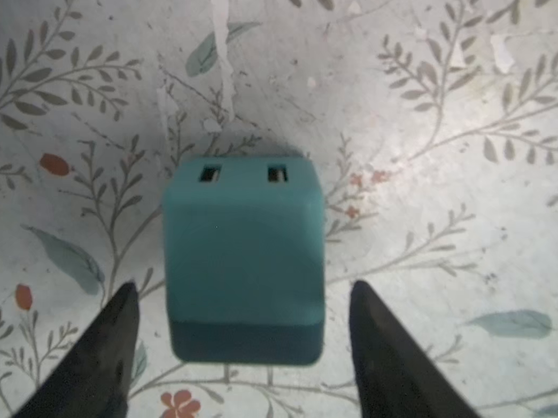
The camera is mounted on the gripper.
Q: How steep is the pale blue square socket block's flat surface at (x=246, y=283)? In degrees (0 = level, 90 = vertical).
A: 3°
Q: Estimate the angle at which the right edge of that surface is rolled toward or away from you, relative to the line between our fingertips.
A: Toward by 5°
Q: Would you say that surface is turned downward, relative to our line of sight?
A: Yes
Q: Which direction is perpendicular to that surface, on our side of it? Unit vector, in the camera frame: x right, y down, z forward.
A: x=0.02, y=0.43, z=-0.90
